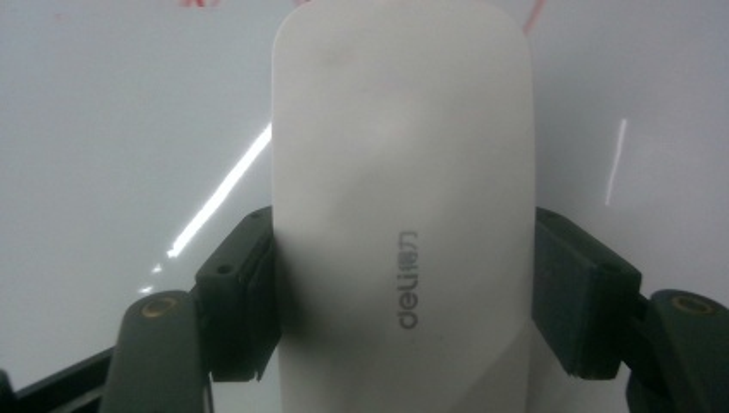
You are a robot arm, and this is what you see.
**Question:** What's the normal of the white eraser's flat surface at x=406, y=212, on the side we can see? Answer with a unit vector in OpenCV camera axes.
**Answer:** (0.01, 0.02, -1.00)

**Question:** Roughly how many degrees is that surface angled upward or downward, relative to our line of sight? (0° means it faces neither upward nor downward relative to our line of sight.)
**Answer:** 2 deg downward

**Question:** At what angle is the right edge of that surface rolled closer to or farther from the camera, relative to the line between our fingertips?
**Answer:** 1 deg farther from the camera

